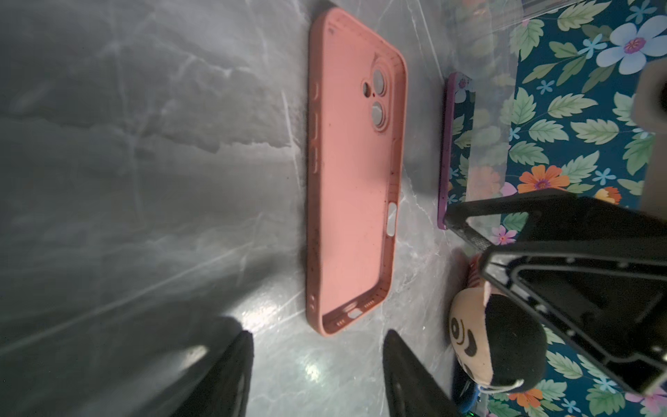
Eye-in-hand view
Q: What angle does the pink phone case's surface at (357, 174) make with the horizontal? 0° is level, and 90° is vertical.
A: 1 degree
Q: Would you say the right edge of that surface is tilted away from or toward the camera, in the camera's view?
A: Away
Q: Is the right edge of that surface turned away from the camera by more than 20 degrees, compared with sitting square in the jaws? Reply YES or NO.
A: YES
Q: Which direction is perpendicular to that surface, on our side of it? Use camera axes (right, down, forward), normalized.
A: x=0.73, y=0.11, z=-0.68
